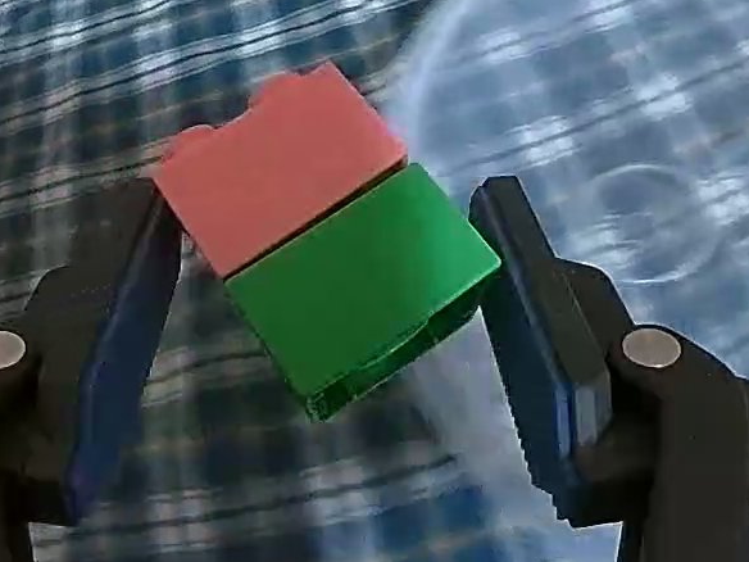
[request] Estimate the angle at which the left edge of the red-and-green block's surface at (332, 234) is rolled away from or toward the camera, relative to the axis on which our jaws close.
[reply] 5° away.
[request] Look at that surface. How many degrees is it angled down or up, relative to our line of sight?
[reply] 20° up.
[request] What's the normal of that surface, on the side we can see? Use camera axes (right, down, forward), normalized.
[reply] x=-0.03, y=-0.29, z=-0.96
